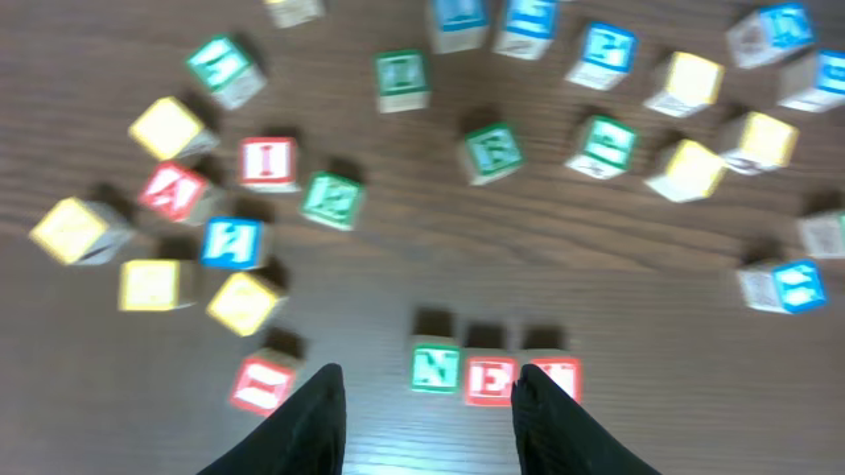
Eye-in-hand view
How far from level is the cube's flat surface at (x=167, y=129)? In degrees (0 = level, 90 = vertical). 0 degrees.
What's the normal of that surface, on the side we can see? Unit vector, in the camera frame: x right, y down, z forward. x=0.07, y=-0.06, z=-1.00
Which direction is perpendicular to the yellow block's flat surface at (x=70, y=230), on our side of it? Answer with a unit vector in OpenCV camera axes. x=0.07, y=-0.08, z=-0.99
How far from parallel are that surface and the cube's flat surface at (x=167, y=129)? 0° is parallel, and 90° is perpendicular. 1 degree.
